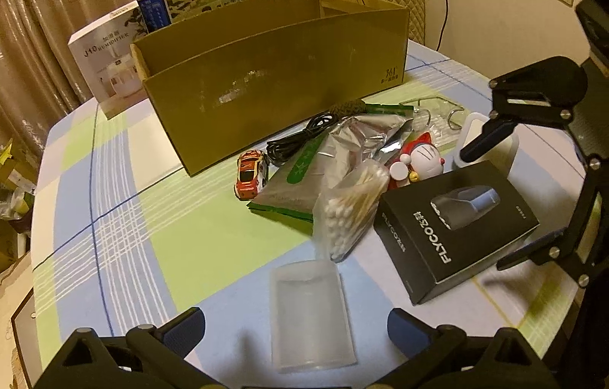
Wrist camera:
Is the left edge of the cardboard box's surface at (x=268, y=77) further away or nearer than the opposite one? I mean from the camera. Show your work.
Normal (right, down, forward): (0.55, 0.63, -0.55)
Result: Nearer
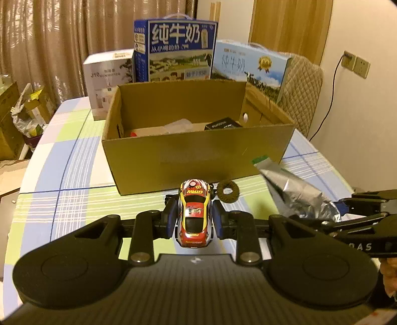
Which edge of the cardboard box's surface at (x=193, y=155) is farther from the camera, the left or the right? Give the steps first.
Normal (right, down, forward): (0.26, 0.70, -0.67)
Result: Right
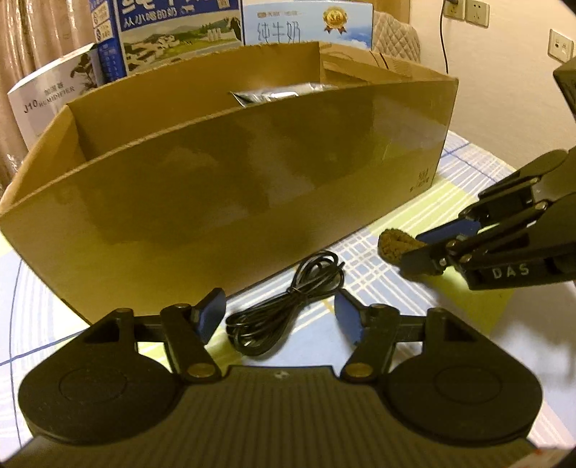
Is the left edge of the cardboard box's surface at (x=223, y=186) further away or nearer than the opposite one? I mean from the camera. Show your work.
Normal (right, down, forward): (0.53, 0.62, -0.58)
Result: Nearer
